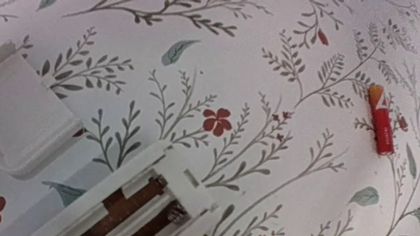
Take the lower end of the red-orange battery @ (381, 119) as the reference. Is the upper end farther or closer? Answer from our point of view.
farther
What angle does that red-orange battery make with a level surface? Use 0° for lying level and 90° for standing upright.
3°
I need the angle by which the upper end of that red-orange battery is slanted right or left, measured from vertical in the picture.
left by 8°
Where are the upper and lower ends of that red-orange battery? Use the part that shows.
(375, 85) and (385, 154)
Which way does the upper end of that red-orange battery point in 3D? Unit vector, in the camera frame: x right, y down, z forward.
x=0.01, y=-0.93, z=0.36
